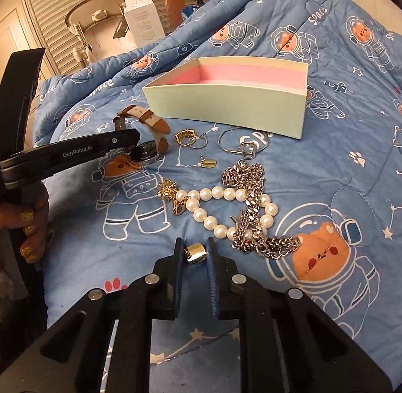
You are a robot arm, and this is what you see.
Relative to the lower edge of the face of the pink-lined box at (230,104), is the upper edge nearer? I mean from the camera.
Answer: yes
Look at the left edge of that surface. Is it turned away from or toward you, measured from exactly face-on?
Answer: away
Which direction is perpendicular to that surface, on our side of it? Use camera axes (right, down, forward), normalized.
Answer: (-0.48, 0.75, -0.45)
